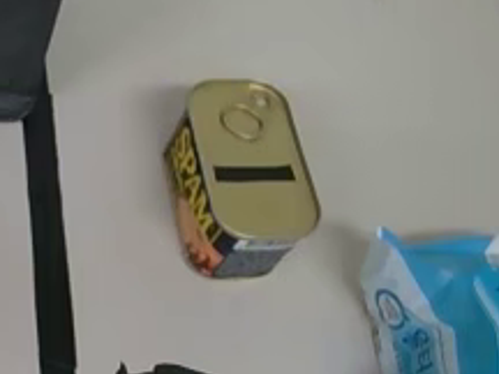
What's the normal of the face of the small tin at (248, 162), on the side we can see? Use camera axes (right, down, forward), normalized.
x=0.32, y=-0.55, z=-0.77
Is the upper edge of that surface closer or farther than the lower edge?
farther
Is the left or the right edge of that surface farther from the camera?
right
